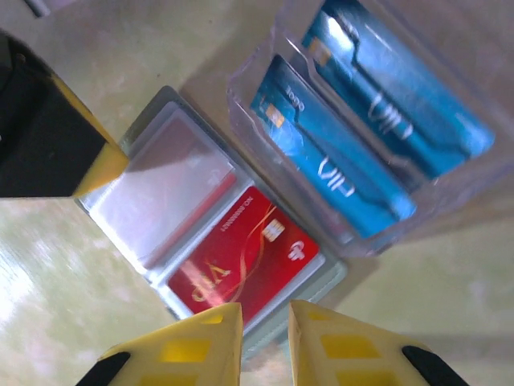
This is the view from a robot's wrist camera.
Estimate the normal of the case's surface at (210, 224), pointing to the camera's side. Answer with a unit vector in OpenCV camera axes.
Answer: [-0.25, 0.03, -0.97]
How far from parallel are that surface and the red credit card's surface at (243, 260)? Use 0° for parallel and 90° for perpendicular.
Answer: 1°
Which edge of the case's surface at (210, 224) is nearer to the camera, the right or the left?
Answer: right
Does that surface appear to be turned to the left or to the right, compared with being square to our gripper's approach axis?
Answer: left
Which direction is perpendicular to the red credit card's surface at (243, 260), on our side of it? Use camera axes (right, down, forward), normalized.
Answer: [-0.27, 0.02, -0.96]
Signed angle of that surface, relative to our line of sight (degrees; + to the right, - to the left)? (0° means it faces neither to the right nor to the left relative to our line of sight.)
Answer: -18
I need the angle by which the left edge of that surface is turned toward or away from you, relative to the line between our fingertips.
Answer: away by 14°
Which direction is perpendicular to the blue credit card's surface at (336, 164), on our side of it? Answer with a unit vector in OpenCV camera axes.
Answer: [-0.68, 0.44, -0.59]
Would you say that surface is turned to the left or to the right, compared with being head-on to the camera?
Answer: left
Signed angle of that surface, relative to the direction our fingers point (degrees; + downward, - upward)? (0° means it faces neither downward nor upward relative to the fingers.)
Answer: 10
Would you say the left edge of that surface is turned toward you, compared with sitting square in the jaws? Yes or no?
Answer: no
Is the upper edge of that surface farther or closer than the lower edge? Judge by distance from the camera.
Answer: closer
